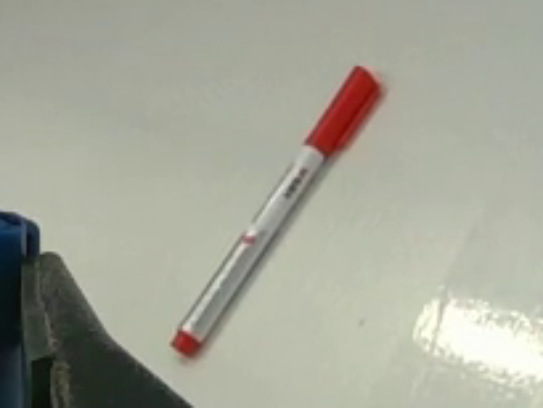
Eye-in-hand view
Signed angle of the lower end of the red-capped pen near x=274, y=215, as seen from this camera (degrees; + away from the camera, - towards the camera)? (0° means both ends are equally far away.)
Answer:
-15
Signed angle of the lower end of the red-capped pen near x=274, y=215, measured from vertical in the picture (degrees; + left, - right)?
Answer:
35
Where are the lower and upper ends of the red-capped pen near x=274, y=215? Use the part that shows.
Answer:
x=177, y=351 and x=373, y=74
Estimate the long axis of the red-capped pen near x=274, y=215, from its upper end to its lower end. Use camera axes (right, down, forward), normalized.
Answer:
(-0.55, 0.80, -0.26)
